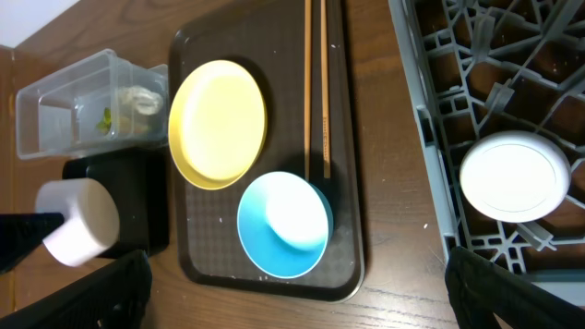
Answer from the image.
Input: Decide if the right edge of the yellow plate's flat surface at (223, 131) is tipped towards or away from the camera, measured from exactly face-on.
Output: Towards
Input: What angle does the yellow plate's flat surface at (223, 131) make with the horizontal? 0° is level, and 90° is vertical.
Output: 1°
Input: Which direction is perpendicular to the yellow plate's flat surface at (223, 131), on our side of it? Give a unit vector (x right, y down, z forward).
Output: (-0.49, -0.02, -0.87)
